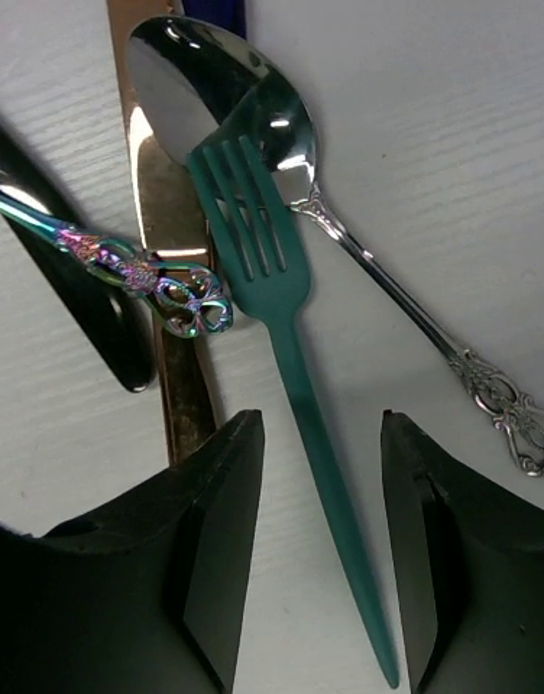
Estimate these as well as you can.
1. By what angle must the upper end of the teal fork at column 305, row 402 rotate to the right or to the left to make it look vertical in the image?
Turn it to the right by 17 degrees.
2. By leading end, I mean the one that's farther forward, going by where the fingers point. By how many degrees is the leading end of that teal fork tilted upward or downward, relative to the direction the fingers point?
Upward by 55 degrees.
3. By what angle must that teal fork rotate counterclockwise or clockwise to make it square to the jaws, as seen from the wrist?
Turn it clockwise by 18 degrees.
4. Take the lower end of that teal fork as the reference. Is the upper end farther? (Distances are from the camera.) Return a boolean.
False
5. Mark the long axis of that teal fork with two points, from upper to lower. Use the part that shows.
column 225, row 138 and column 393, row 686
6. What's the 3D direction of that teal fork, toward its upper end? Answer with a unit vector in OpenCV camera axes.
[-0.29, -0.93, -0.21]
